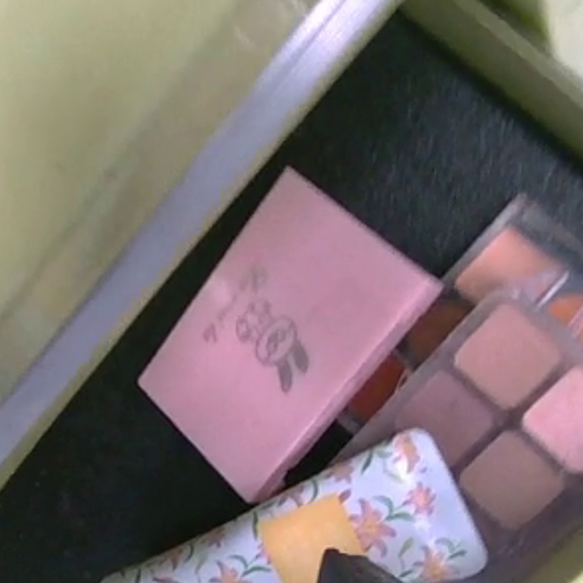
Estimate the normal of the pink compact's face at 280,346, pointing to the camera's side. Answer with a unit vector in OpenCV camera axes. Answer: x=-0.43, y=-0.17, z=-0.89
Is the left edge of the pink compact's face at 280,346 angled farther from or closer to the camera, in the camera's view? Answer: farther from the camera
